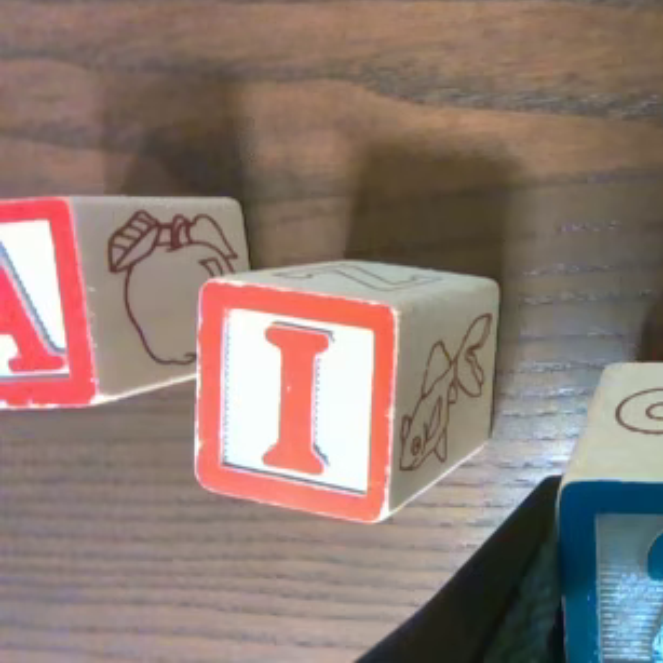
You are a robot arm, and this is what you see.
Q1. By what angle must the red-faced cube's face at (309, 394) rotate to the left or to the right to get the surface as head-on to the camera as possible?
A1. turn it right by 38 degrees

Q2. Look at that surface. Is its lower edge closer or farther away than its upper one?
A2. farther away

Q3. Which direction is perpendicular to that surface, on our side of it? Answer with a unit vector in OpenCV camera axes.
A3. [-0.59, 0.16, -0.79]

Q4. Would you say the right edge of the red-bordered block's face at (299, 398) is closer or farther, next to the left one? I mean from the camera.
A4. closer

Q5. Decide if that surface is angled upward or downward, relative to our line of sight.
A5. down

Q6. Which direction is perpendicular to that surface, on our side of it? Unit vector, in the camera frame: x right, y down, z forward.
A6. [-0.59, 0.16, -0.79]

